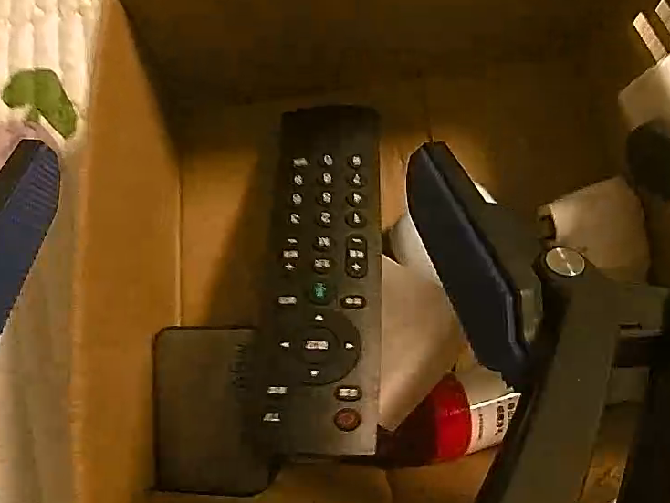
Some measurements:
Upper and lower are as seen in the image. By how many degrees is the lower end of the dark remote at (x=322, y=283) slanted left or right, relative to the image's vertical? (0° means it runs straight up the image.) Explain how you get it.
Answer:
Ends: lower (x=310, y=456); upper (x=327, y=106)
Result: 3° left.
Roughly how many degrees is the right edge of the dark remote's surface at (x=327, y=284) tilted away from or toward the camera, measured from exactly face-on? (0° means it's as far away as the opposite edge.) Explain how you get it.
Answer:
Normal (right, down, forward): [-0.05, -0.46, -0.89]
Result: 4° toward.
